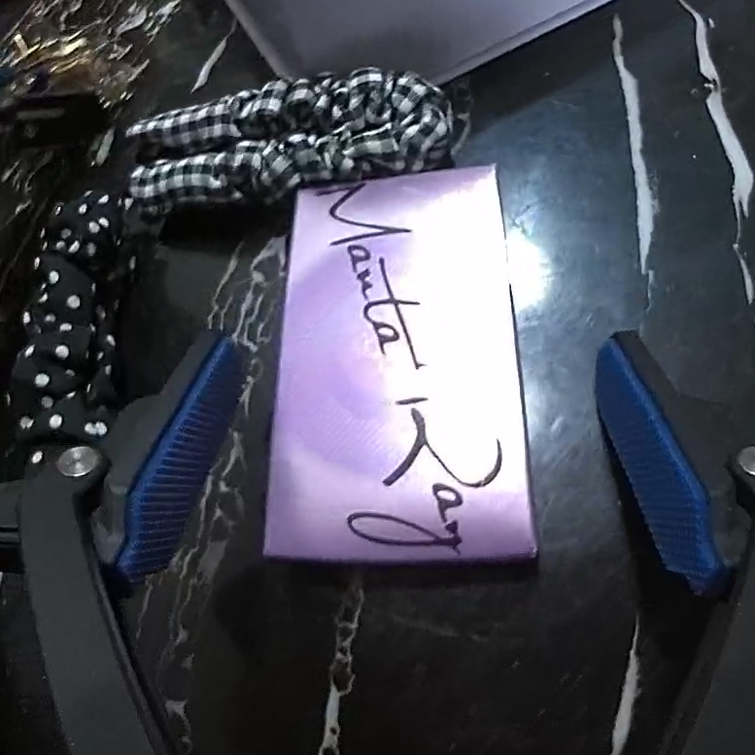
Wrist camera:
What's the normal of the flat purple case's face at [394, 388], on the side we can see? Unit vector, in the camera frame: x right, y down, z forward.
[-0.21, -0.34, -0.91]

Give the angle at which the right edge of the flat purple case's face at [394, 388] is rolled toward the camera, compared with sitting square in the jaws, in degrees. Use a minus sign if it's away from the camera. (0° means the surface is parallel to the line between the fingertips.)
9

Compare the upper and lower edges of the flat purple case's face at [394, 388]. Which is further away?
the upper edge

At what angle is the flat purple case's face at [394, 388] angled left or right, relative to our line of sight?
12 degrees left

